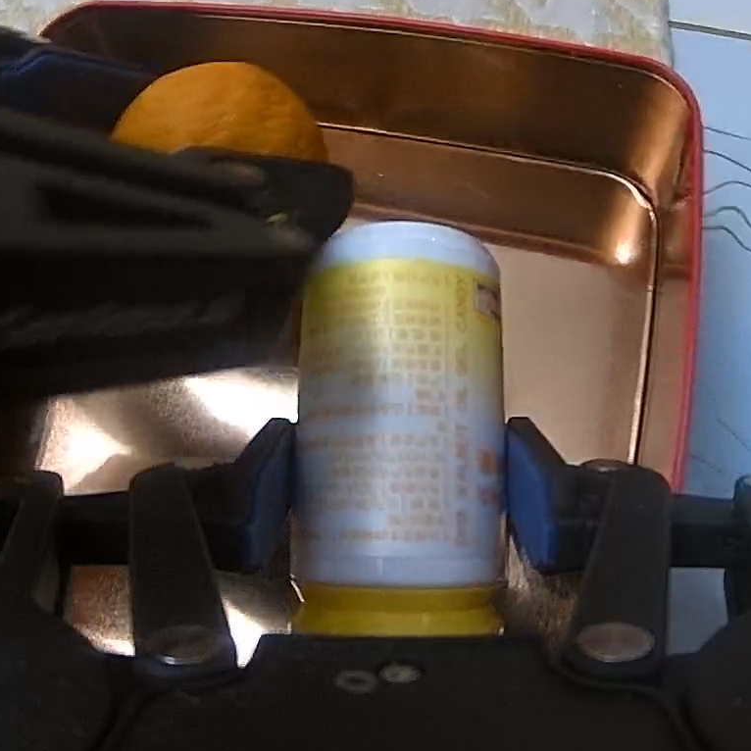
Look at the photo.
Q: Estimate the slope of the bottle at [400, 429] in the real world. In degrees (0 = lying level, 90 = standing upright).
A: 9°.
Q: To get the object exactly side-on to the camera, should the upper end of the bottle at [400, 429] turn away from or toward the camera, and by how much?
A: Turn it 4° toward the camera.
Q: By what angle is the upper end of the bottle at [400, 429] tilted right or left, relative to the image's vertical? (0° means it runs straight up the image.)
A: 1° right.
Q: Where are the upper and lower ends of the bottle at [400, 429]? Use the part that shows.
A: [403, 222] and [396, 635]
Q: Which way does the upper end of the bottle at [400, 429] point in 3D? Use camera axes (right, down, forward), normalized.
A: (0.02, -0.99, 0.14)
